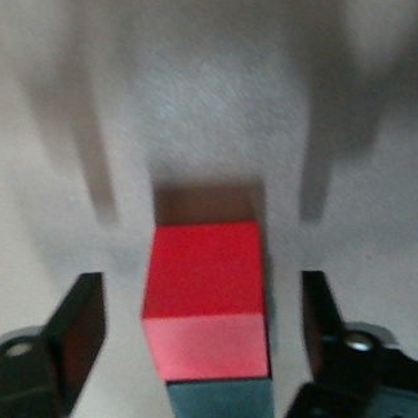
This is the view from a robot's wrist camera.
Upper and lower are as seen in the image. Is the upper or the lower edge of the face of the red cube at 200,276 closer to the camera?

The lower edge

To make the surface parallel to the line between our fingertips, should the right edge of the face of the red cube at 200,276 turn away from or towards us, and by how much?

Turn it away from us by 2 degrees

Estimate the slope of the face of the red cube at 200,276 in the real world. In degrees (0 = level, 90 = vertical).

85 degrees

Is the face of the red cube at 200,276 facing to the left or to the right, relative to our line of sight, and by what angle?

To the left by 6 degrees

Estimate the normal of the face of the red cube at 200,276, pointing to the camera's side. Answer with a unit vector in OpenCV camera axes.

[-0.07, -0.77, -0.64]

